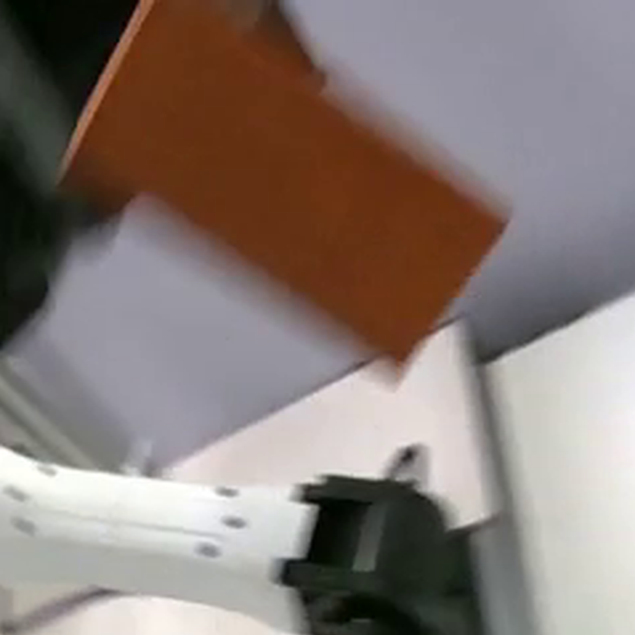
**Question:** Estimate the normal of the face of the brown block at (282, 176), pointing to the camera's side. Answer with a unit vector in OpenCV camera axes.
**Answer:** (0.07, 0.26, -0.96)

